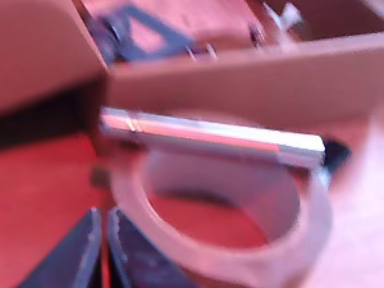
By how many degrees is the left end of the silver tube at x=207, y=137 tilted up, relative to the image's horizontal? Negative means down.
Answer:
8
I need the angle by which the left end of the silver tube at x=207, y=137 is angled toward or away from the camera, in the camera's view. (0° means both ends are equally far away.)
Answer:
Toward by 9°.
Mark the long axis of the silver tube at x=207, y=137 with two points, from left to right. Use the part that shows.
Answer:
x=99, y=122 and x=324, y=154
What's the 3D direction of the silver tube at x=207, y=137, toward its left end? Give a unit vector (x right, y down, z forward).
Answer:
[-0.98, -0.13, -0.13]
